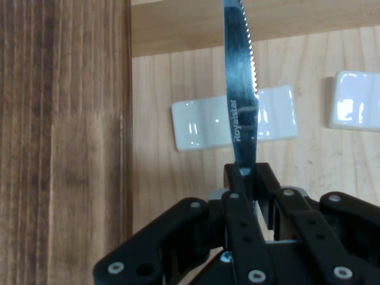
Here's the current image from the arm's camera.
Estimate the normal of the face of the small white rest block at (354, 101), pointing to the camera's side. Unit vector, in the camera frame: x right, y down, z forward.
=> (-0.23, -0.02, -0.97)
